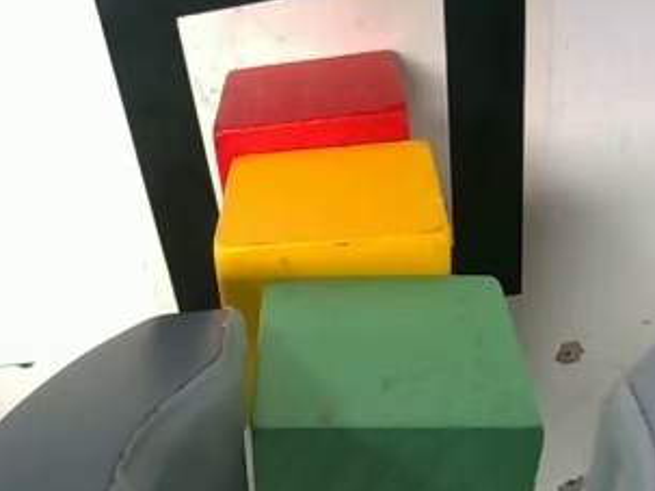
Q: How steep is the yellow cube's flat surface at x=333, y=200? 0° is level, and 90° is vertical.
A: 89°.
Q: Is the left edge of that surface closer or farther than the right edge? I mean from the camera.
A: Farther.
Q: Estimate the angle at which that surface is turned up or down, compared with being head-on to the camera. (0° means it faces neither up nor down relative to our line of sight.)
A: Up by 63°.
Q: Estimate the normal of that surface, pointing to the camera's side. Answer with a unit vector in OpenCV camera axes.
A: (-0.08, -0.86, -0.50)
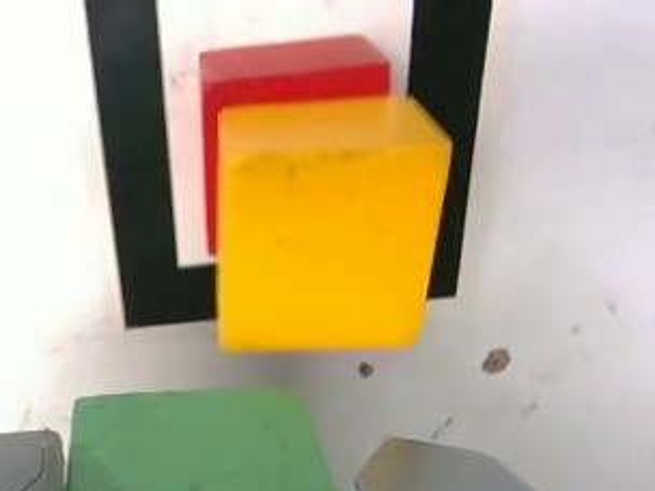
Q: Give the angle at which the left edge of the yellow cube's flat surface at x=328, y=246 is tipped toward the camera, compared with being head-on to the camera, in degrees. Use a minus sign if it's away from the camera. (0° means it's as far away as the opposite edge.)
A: 8
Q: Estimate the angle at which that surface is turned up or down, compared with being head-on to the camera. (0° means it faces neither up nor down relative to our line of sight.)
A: Down by 21°.
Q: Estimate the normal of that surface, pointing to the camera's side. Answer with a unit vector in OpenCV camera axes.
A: (0.13, 0.35, -0.93)
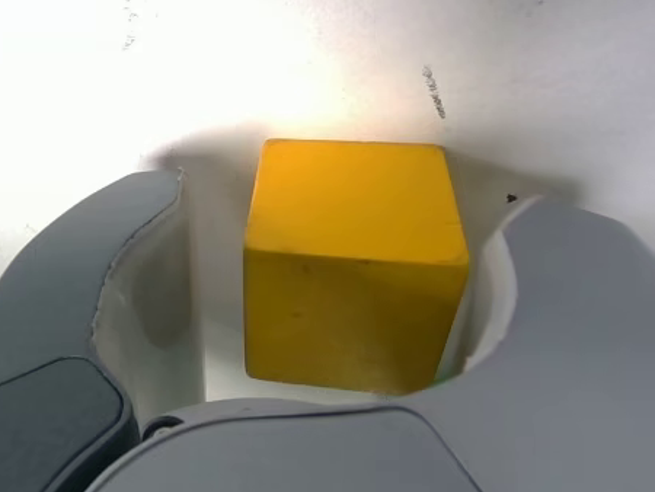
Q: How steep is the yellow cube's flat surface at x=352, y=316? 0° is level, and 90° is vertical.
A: 6°.
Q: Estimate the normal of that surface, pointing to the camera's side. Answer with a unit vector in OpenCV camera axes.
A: (-0.04, 0.59, -0.81)
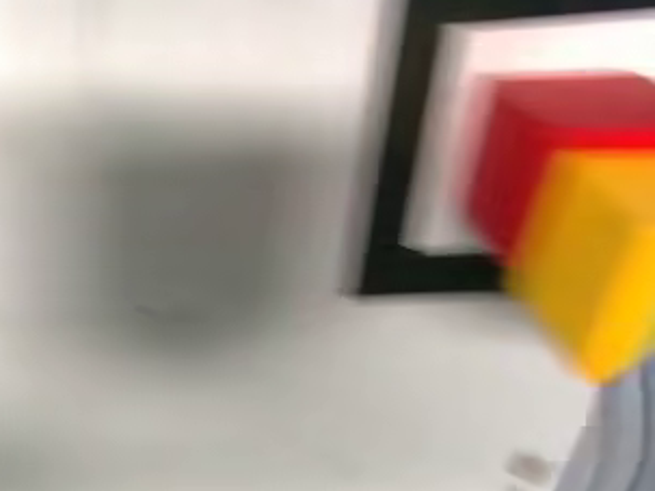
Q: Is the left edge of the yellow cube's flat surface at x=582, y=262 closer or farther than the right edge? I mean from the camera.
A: Farther.
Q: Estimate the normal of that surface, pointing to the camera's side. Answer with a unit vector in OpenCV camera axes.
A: (-0.96, 0.00, -0.29)
